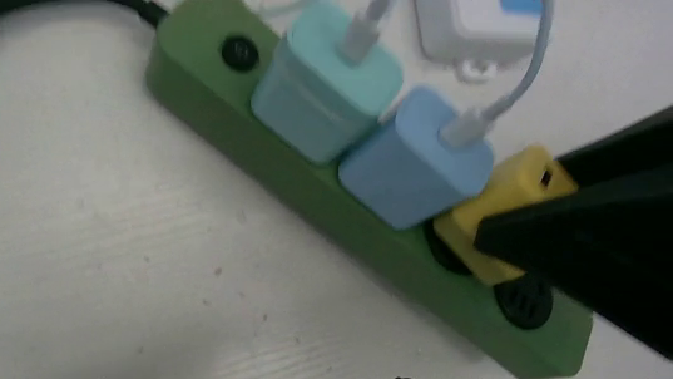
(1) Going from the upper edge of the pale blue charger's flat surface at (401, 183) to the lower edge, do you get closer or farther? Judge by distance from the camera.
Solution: Farther.
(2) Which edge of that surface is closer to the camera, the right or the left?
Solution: Right.
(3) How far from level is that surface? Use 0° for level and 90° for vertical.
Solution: 80 deg.
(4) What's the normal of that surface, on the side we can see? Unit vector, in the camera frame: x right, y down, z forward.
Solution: [-0.40, 0.68, -0.61]
